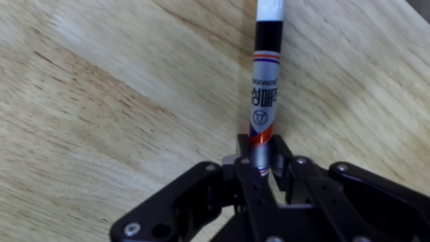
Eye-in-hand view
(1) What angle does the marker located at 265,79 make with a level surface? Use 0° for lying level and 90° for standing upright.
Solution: 2°
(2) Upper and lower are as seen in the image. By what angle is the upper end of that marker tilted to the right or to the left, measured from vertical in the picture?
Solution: Right by 5°
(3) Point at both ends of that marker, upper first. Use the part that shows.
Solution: 272,0 and 259,149
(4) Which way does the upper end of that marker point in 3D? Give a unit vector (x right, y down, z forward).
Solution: (0.02, -0.96, -0.29)
